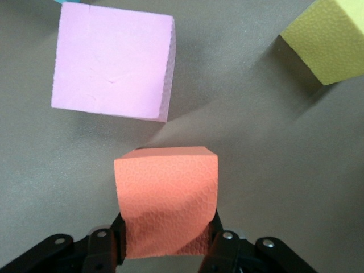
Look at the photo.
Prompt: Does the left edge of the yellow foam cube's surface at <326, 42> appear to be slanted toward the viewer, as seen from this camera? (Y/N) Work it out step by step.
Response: Normal (right, down, forward): (-0.73, 0.69, 0.01)
Result: N

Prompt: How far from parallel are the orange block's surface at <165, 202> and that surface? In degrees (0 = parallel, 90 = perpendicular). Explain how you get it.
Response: Normal (right, down, forward): (0.01, 0.13, -0.99)
Other normal: (-0.73, 0.69, 0.01)
Result: 86°

